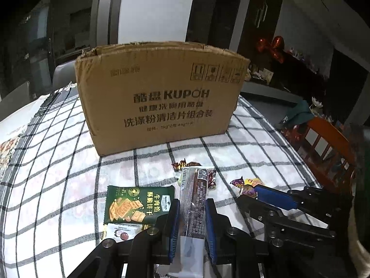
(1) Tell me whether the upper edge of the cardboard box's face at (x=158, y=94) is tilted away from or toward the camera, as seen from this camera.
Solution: toward
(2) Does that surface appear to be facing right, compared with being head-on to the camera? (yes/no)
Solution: yes
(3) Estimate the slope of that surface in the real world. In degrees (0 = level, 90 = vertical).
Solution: 88°
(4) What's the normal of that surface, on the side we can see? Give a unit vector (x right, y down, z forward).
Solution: [0.35, 0.66, -0.67]
